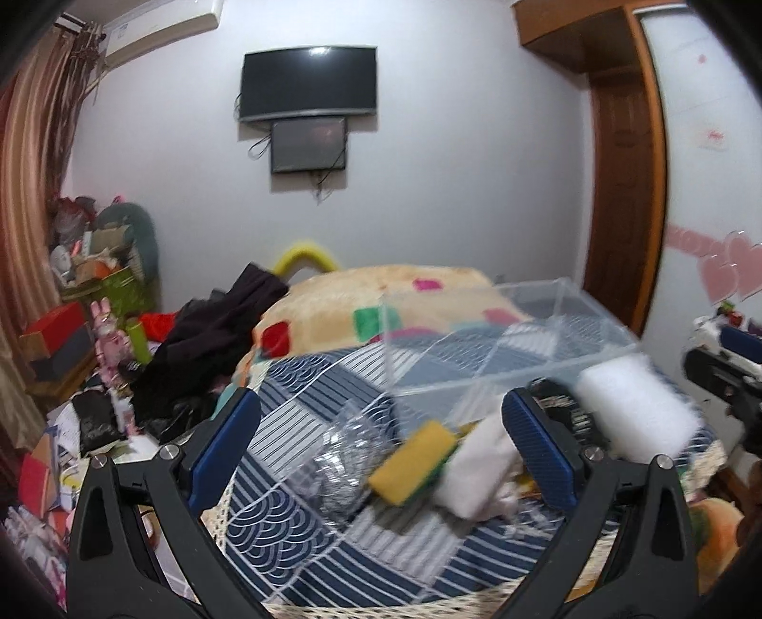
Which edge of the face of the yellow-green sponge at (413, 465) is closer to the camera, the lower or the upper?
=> The lower edge.
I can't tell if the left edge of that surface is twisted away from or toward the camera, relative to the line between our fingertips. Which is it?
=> Toward the camera.
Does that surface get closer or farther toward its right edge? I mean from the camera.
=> Farther.
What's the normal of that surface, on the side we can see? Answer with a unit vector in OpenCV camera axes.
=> [0.24, -0.65, -0.72]
